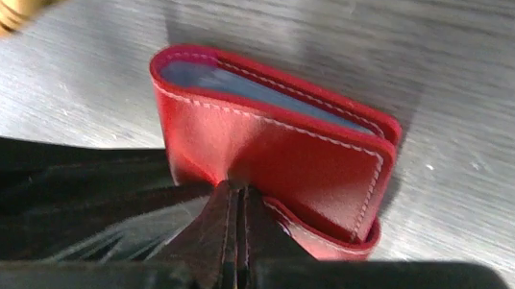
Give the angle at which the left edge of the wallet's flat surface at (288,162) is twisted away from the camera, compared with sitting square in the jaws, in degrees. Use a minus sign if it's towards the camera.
23
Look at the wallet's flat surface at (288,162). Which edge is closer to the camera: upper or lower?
Upper.
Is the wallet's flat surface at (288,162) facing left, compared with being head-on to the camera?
Yes.
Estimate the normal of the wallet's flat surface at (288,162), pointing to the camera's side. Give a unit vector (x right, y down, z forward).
(-0.38, 0.64, -0.66)
